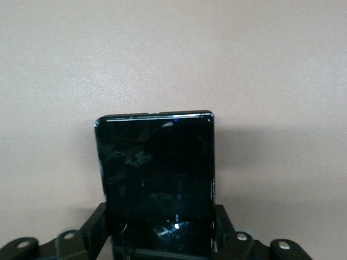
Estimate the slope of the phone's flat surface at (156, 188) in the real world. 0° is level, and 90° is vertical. 7 deg
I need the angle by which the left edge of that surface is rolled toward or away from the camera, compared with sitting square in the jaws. 3 deg away
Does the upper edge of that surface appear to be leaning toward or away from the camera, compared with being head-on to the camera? toward
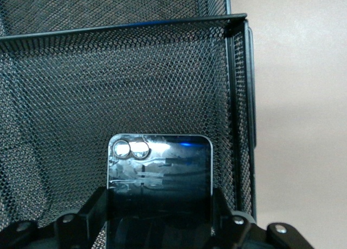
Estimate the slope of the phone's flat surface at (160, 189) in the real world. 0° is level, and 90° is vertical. 13 deg
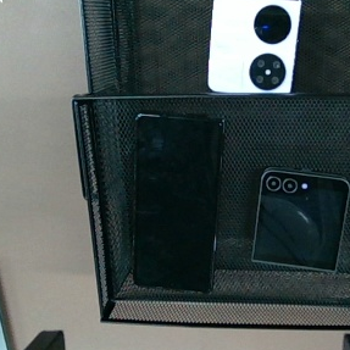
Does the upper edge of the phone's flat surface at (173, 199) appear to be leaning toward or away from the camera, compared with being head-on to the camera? toward
